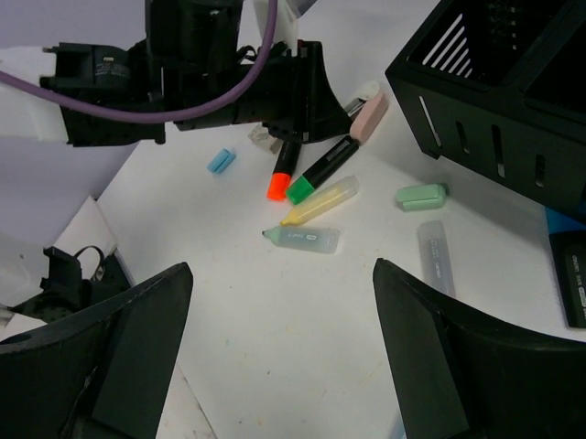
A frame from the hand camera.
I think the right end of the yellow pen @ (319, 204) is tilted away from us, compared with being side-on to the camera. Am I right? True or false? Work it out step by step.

Ends: right (358, 182); left (281, 225)
Axis, left to right (right, down, forward): (0.83, -0.46, -0.33)
Result: False

